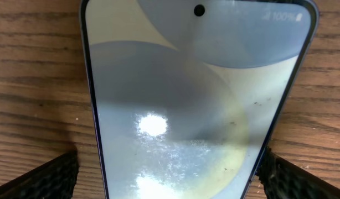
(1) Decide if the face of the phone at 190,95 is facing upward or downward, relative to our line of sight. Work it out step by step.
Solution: Normal (right, down, forward): x=0.00, y=0.47, z=-0.88
Result: downward
